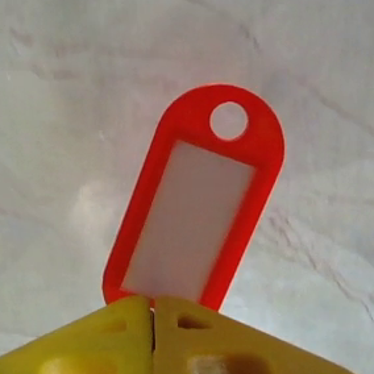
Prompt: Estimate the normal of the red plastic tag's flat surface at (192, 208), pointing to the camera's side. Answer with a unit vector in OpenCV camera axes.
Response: x=0.12, y=0.40, z=-0.91

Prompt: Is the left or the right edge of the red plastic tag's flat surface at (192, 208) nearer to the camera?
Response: left

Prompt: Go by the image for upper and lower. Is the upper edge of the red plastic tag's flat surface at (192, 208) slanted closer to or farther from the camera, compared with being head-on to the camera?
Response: closer

